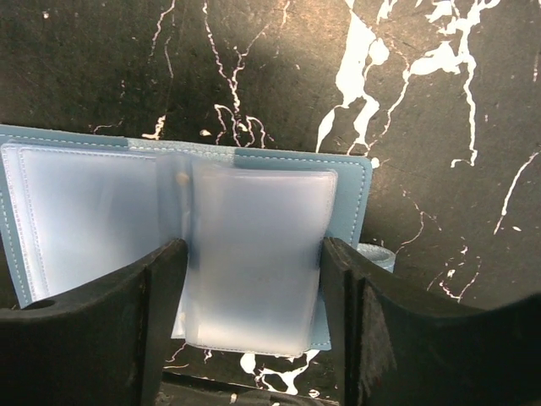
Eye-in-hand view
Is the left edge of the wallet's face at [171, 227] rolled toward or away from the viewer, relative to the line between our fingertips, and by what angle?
Away from the viewer by 4°.

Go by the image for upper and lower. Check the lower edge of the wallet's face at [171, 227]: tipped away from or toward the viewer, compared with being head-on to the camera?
Away from the viewer.

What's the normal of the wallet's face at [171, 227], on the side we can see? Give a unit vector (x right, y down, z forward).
(-0.04, 0.31, -0.95)

